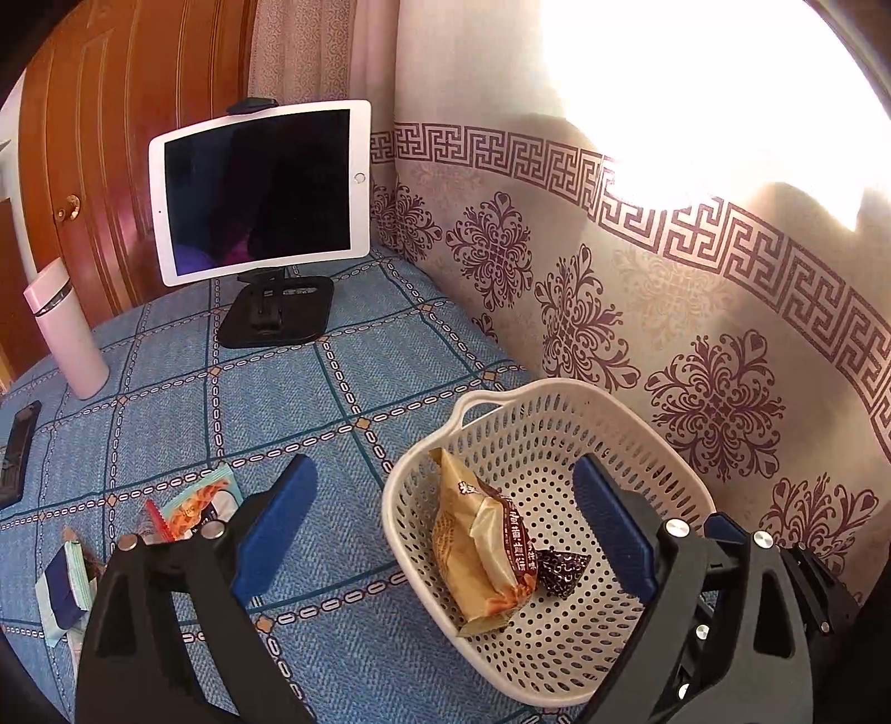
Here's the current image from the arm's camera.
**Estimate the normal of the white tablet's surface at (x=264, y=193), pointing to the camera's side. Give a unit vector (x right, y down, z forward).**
x=0.30, y=0.51, z=-0.81

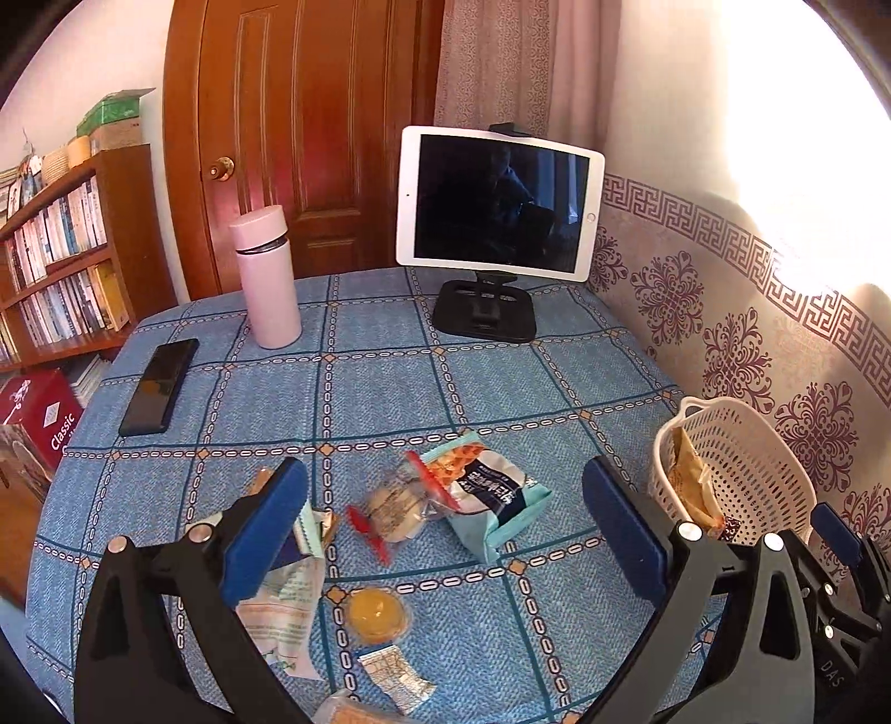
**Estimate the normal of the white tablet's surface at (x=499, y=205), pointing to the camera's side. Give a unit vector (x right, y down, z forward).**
x=0.00, y=0.48, z=-0.88

